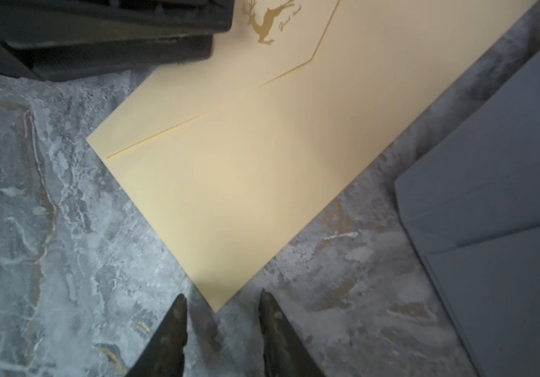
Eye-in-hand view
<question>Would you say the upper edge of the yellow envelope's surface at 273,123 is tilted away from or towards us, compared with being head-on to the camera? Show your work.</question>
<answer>Normal (right, down, forward): x=0.07, y=-0.08, z=-0.99
Result: away</answer>
